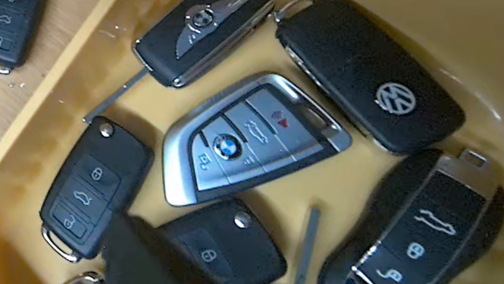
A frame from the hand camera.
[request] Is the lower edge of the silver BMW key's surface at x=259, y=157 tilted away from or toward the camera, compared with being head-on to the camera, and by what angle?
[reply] toward by 3 deg
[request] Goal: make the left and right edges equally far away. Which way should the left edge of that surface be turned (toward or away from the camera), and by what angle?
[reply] turn it away from the camera by 3 deg
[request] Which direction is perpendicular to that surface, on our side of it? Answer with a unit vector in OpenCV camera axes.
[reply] (0.05, -0.07, -1.00)
